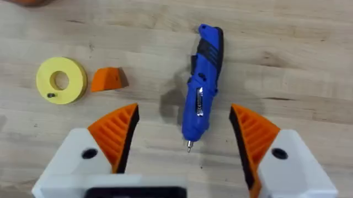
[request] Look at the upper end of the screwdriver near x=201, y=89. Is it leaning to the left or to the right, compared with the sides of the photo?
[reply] to the right
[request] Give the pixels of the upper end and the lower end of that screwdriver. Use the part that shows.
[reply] x=214, y=25 and x=188, y=151
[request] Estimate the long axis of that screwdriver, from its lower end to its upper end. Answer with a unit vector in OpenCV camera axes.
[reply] [0.20, -0.98, -0.05]
